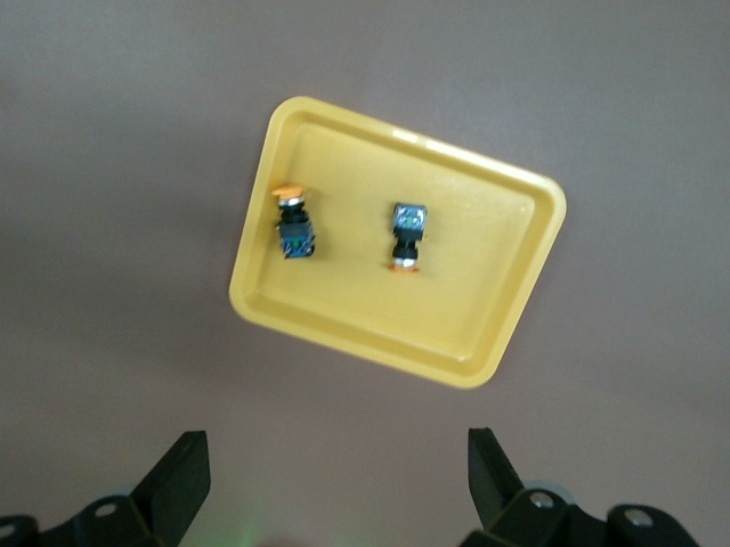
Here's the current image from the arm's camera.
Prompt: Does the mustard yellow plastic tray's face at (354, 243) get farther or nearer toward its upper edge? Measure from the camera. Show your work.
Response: Normal (right, down, forward): x=-0.07, y=0.27, z=-0.96
Result: Nearer.

